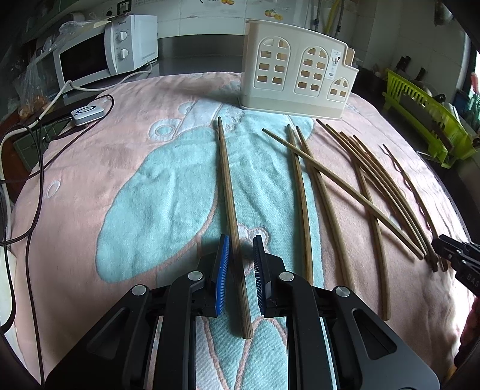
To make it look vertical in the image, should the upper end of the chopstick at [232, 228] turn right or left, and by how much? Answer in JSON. {"turn": "right", "degrees": 8}
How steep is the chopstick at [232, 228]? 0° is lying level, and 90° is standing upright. 1 deg
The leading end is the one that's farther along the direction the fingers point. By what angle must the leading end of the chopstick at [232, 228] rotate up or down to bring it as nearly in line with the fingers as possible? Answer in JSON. {"turn": "down", "degrees": 38}
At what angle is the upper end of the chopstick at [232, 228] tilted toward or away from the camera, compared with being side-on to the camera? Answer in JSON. {"direction": "away", "degrees": 39}
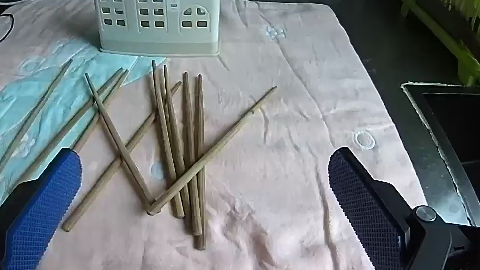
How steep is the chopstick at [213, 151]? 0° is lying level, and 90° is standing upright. 4 deg
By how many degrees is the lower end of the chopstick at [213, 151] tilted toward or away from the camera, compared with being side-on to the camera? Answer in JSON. {"direction": "toward", "degrees": 41}
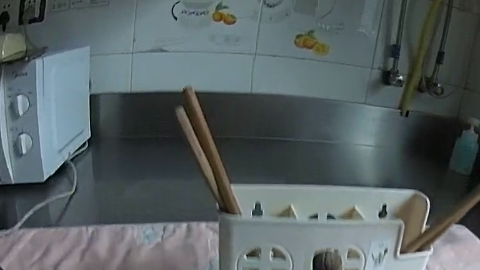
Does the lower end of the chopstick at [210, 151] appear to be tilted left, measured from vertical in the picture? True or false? false
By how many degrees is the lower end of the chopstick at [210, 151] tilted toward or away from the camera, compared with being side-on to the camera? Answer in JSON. {"direction": "away", "degrees": 22}
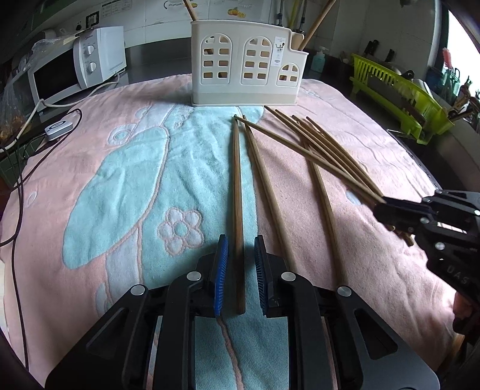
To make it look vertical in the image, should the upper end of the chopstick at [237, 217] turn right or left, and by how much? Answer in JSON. {"turn": "right", "degrees": 2}
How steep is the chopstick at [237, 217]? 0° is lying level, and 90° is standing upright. 1 deg
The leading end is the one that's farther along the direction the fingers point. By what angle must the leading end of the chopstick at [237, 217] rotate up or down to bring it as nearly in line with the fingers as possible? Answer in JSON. {"turn": "down", "degrees": 37}
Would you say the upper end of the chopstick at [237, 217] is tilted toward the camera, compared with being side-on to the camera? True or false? false
